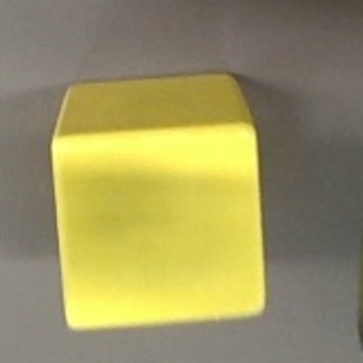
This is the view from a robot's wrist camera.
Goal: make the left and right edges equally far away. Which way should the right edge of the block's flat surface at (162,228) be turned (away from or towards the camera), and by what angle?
Turn it towards the camera by 3 degrees.
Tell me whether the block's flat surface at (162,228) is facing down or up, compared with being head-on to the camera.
Down.
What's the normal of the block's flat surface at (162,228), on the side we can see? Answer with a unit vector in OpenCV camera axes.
[0.06, 0.35, -0.93]
